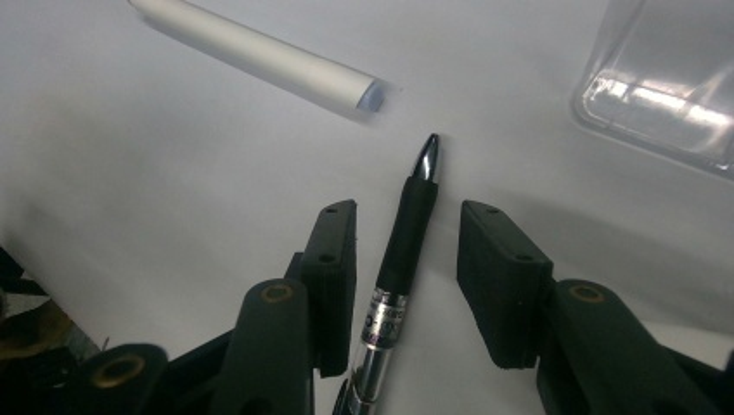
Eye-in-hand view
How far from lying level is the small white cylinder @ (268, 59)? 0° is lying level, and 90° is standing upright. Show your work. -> Ends: right (380, 103); left (130, 4)
Axis, left to right (right, down, forward): x=0.80, y=0.44, z=-0.41
Up: x=-0.35, y=-0.09, z=-0.93
Result: 3°
